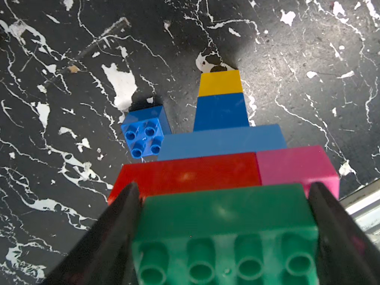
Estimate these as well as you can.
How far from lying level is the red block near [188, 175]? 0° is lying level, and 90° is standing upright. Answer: 1 degree
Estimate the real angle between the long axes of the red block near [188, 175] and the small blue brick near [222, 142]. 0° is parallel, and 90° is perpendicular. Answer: 4 degrees
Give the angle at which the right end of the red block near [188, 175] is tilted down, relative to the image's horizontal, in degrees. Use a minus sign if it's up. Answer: -4
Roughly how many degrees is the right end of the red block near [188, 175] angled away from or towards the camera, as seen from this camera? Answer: 8 degrees towards
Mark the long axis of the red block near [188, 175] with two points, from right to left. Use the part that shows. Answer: [259, 170] and [109, 180]
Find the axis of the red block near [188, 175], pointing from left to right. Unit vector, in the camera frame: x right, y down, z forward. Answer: x=0.99, y=-0.04, z=-0.12
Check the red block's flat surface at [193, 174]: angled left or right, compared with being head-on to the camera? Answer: left
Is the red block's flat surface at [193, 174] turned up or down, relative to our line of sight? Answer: up
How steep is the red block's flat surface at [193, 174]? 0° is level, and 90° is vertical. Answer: 86 degrees
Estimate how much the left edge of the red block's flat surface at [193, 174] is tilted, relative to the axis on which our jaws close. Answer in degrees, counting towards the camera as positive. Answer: -2
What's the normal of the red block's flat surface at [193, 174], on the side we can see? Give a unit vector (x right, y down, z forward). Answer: x=-0.11, y=-0.76, z=-0.64
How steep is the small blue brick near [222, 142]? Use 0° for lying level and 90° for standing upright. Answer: 5 degrees
